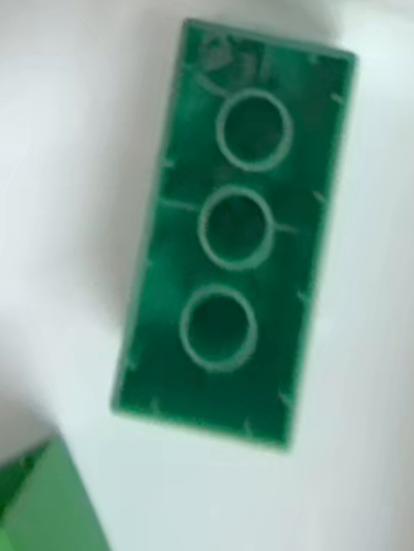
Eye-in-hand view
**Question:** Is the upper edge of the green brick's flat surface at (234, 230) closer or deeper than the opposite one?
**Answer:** Closer

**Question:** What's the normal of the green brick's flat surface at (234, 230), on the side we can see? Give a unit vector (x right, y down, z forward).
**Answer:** (-0.09, 0.27, -0.96)

